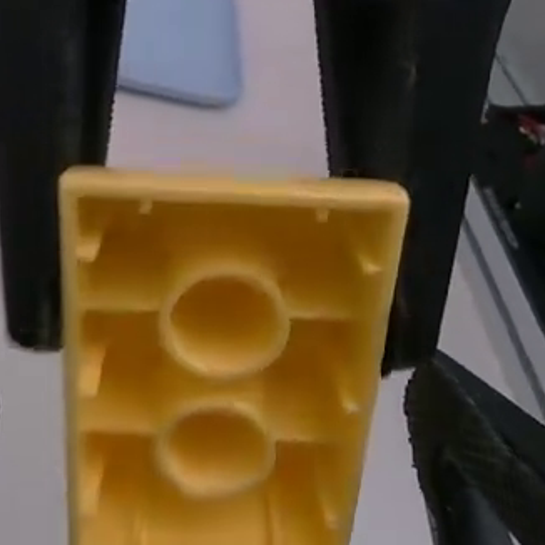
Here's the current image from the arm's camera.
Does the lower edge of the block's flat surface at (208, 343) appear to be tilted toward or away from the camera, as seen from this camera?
away from the camera
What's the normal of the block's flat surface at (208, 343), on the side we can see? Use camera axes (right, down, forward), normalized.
[0.09, 0.49, -0.87]
